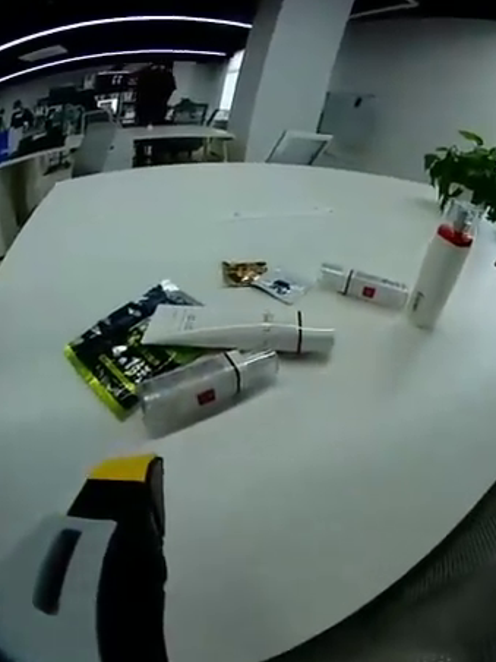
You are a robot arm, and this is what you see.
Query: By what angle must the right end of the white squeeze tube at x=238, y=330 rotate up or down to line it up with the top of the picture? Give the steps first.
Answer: Ends: right x=334, y=336; left x=143, y=323
Result: Turn it 4 degrees up
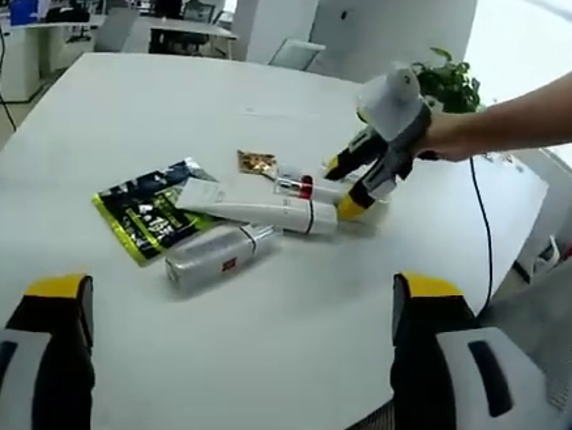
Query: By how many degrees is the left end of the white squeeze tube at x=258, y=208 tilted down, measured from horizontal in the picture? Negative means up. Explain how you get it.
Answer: Ends: left x=179, y=192; right x=337, y=221
Result: -10
